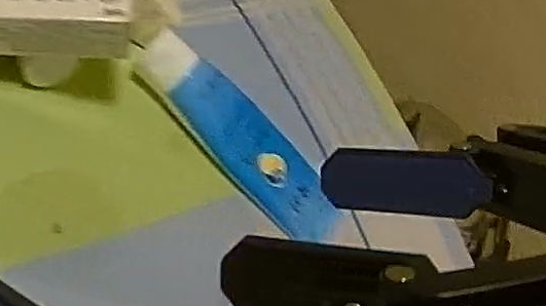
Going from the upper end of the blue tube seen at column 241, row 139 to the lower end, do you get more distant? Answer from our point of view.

Yes

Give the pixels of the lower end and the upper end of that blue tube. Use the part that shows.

column 328, row 239 and column 148, row 43

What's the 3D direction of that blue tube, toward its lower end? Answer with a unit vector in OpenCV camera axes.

[0.66, 0.67, 0.34]

